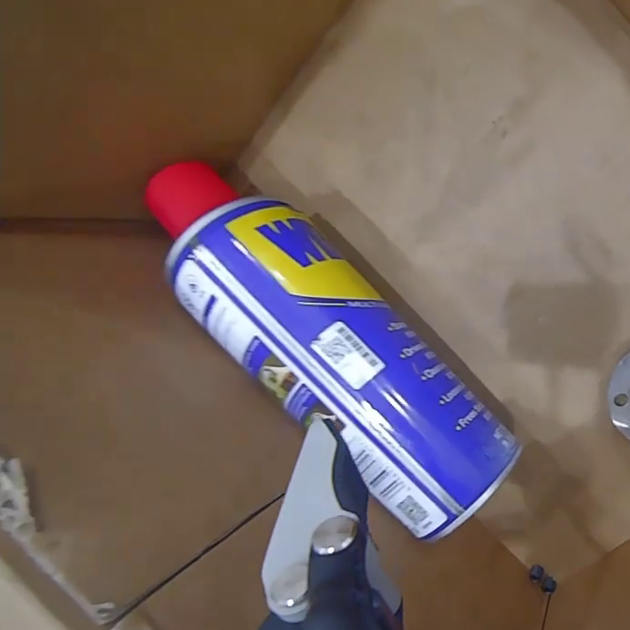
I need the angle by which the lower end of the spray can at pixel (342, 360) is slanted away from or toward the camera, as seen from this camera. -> toward by 17 degrees
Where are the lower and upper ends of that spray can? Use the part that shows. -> (484, 502) and (161, 171)
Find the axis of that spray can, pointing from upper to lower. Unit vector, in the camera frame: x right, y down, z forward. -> (0.62, 0.71, -0.34)
